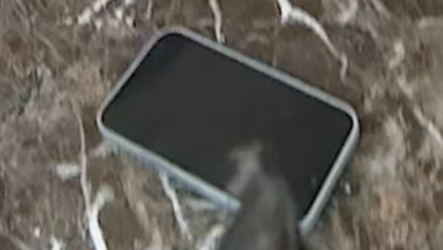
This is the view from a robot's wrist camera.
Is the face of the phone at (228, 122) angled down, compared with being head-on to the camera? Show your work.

Normal (right, down, forward): [-0.19, -0.52, -0.83]
Result: no

